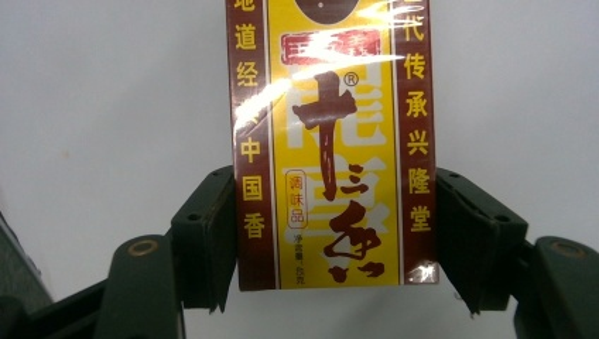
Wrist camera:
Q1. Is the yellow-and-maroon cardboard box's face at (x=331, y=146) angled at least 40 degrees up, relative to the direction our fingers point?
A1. No.

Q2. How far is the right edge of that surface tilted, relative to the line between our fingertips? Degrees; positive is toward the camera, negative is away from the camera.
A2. 1

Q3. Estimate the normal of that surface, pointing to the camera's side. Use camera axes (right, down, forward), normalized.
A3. x=-0.01, y=-0.03, z=-1.00

